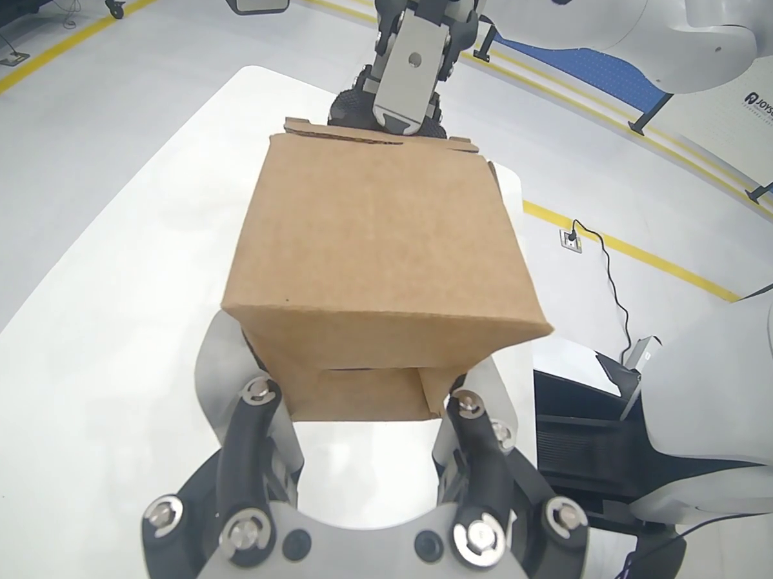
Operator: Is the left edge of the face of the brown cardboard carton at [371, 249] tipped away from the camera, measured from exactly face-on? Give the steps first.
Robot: Normal (right, down, forward): x=0.15, y=-0.68, z=-0.72
Result: no
